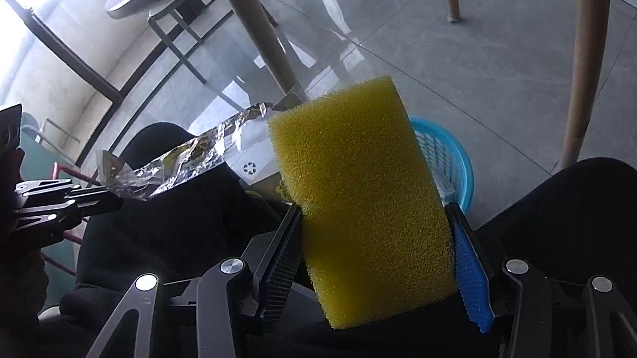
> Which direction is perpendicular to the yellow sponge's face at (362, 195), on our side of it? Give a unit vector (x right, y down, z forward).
[-0.25, -0.15, -0.96]
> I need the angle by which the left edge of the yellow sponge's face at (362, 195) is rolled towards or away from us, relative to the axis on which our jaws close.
away by 5°
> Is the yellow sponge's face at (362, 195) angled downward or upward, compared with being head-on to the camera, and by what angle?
up by 5°
